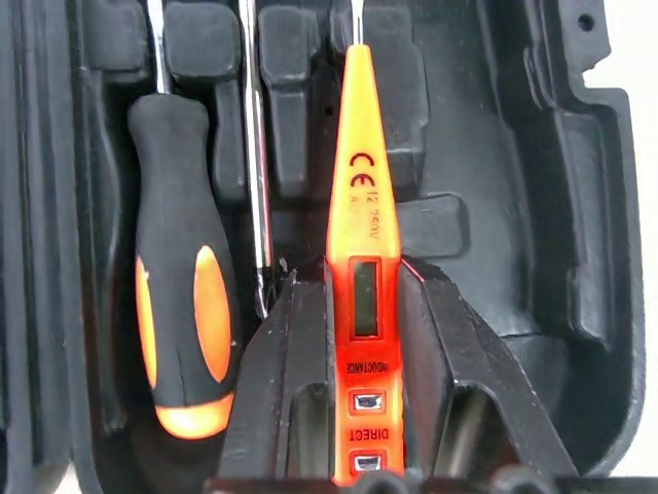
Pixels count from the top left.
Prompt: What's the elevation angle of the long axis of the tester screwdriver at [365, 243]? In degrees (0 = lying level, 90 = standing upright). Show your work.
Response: Ends: upper [356, 0]; lower [372, 485]
Axis, lower to upper (right, down, forward): (-0.03, -1.00, 0.04)
Up: (0.10, -0.11, -0.99)
Result: 4 deg

